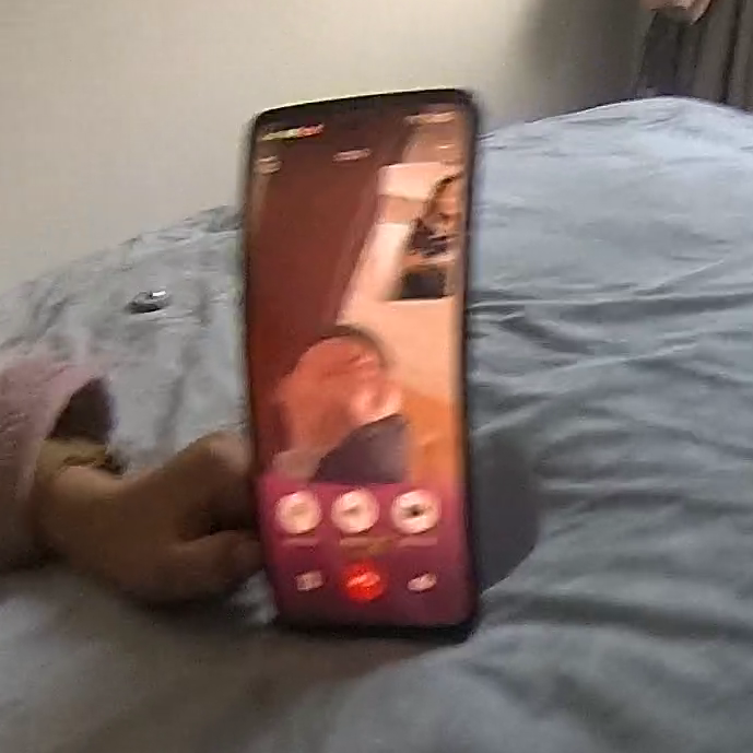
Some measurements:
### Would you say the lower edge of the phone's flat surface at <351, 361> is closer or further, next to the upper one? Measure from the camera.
further

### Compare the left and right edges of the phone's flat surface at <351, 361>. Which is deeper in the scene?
left

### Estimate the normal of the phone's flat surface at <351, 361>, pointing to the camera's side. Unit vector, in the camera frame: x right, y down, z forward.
x=-0.32, y=0.17, z=-0.93

